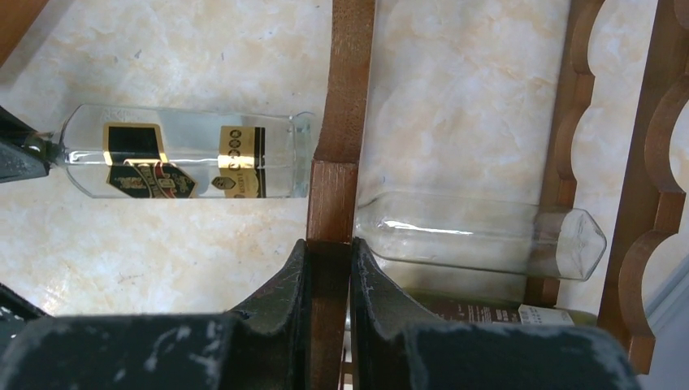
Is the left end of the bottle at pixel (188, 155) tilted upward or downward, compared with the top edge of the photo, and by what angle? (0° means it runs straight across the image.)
2 degrees up.
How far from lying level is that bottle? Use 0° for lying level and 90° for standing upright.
15 degrees.
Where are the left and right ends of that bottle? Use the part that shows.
(21, 150) and (312, 158)
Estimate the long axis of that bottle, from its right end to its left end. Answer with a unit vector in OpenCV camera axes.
[-0.97, -0.01, -0.22]
